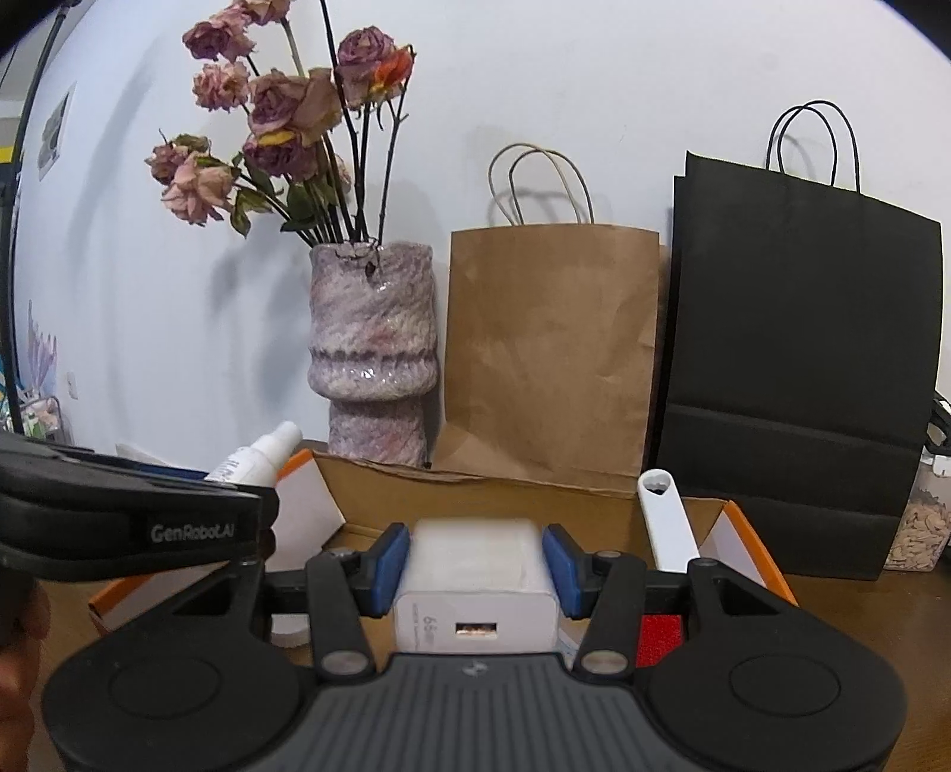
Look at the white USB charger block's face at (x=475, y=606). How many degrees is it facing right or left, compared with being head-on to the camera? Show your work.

Normal (right, down, forward): [-0.01, 0.02, -1.00]
Result: 1° left

